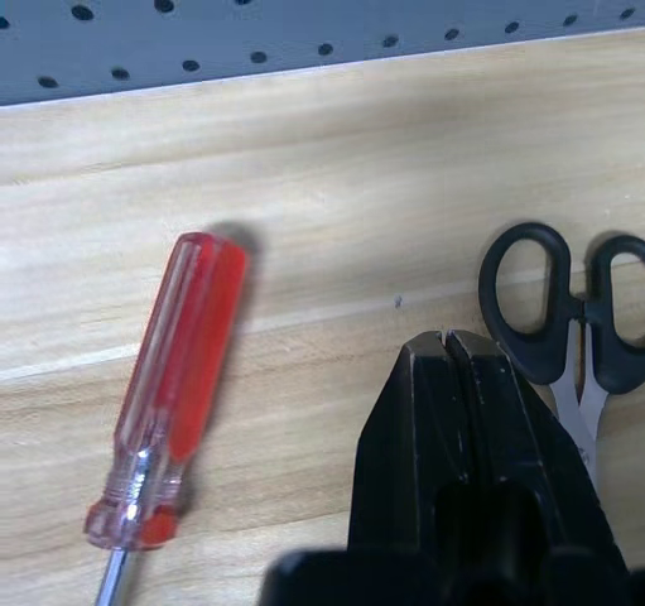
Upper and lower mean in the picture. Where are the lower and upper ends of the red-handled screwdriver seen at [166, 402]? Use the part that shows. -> [113, 605] and [212, 234]
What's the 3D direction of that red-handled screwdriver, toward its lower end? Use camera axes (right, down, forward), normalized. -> [-0.19, 0.95, -0.24]
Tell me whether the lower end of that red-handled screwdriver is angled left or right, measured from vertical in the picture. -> left
